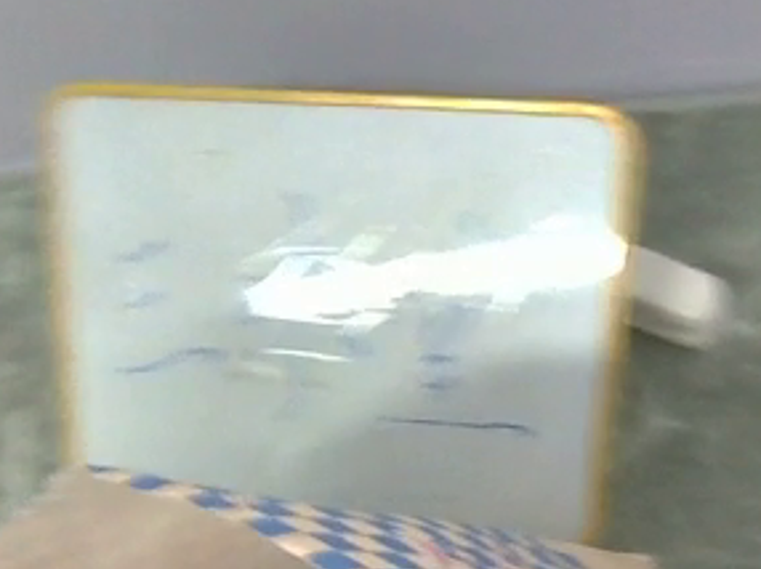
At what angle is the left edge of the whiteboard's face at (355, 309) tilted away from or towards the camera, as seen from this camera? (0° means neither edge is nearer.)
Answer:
Away by 22 deg.
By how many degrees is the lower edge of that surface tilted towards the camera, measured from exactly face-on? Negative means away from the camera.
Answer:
-5
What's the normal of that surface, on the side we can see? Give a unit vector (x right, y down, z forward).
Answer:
(-0.35, 0.06, -0.93)
